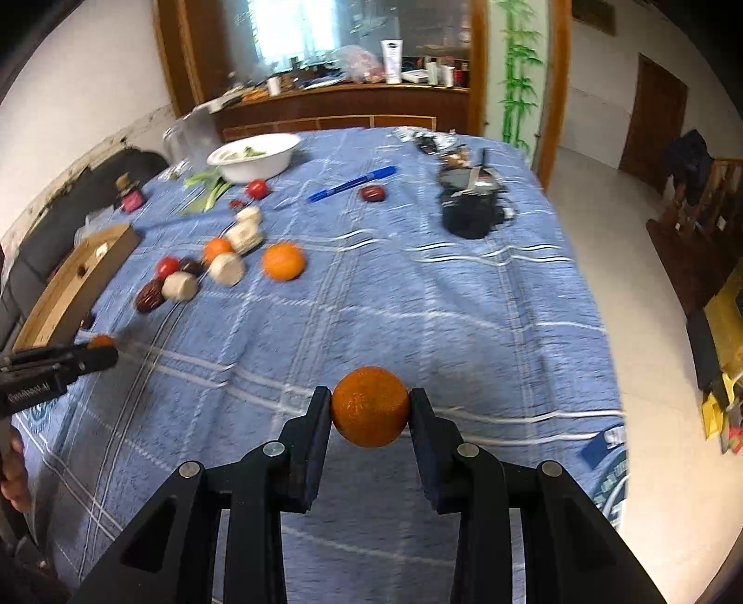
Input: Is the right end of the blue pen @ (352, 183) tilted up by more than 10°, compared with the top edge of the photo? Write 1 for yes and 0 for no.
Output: 1
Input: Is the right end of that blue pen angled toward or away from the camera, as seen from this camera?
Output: away
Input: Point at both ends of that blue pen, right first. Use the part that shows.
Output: (396, 168) and (308, 201)
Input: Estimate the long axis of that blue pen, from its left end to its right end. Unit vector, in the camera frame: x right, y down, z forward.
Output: x=0.81, y=-0.49, z=0.33
